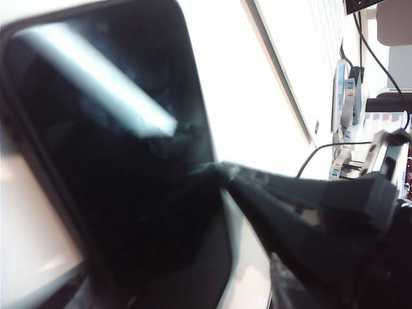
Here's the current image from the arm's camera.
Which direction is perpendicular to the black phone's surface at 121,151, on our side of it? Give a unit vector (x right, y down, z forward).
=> x=0.84, y=0.11, z=-0.52
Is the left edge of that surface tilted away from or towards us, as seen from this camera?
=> towards
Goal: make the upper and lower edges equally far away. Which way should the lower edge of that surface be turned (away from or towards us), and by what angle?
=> turn it towards us by 8 degrees
